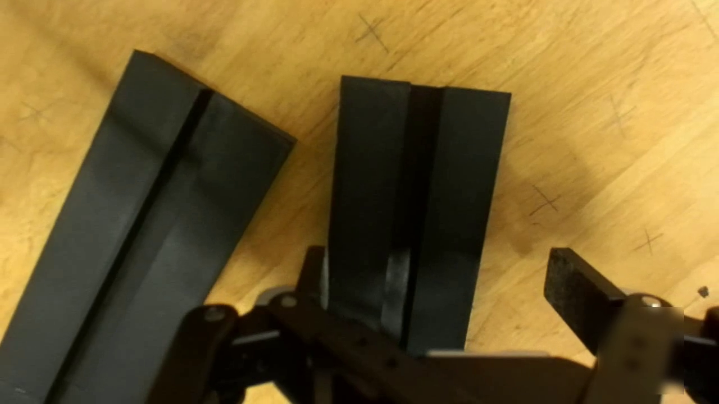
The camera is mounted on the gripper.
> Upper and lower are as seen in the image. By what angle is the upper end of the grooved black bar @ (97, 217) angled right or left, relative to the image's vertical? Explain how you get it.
Ends: upper (166, 62); lower (13, 403)
Result: right by 24°
